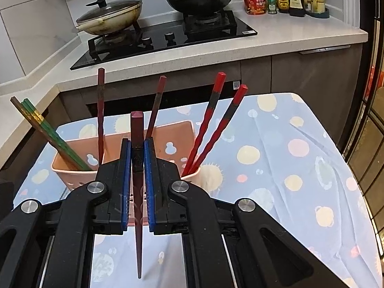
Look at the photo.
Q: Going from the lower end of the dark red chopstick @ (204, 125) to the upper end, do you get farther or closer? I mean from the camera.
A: closer
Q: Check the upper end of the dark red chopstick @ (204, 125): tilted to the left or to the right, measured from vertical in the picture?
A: to the right
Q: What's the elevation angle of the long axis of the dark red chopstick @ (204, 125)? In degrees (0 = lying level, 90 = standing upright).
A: 64°
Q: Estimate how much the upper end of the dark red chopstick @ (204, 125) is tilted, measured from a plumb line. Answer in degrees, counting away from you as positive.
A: 11
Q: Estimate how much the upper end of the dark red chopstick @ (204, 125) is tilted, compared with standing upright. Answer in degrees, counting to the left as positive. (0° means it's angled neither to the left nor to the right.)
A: -24
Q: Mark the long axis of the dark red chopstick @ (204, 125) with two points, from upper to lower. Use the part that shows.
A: (222, 72) and (183, 176)
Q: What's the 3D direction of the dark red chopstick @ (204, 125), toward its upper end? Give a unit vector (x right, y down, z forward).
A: x=0.30, y=-0.79, z=-0.53
